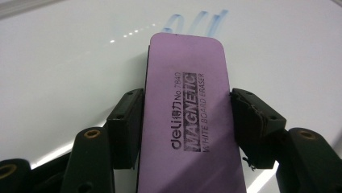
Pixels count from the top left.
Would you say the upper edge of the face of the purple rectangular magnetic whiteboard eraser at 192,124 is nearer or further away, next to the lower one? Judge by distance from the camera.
further away

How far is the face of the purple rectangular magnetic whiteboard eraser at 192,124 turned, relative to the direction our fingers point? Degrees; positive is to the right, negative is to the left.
9

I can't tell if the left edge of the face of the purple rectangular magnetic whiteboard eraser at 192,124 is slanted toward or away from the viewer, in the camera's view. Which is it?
toward the viewer

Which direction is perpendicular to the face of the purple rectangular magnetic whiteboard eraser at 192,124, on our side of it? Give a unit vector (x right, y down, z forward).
x=0.12, y=-0.42, z=-0.90

